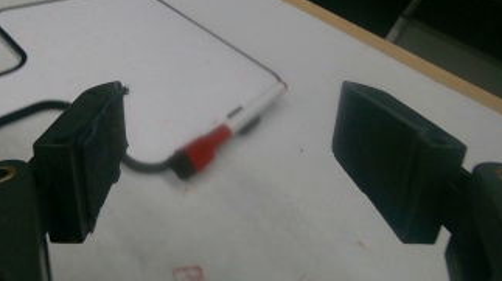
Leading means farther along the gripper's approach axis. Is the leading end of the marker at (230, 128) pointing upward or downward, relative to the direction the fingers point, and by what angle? 7° upward
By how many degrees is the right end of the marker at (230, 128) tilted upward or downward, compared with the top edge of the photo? 38° upward
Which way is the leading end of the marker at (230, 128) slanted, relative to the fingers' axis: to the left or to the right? To the right
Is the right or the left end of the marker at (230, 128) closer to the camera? The left end
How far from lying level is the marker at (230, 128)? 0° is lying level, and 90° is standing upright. 4°
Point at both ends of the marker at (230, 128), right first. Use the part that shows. (285, 83) and (174, 172)
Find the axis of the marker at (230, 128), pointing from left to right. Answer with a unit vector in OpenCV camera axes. x=0.48, y=-0.44, z=0.76
